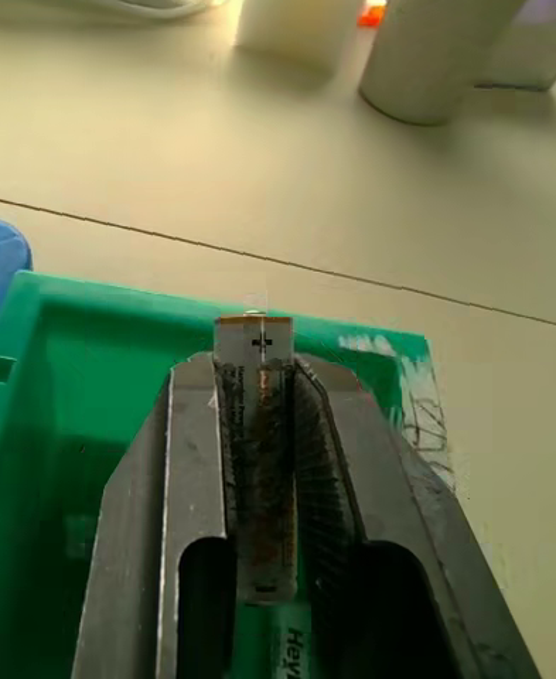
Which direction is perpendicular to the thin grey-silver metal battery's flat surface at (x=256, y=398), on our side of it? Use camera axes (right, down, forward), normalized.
(0.13, -0.06, -0.99)
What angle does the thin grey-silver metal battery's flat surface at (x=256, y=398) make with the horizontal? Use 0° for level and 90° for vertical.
35°
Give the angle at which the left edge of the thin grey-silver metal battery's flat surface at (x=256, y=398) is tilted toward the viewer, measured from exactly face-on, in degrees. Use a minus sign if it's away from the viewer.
5
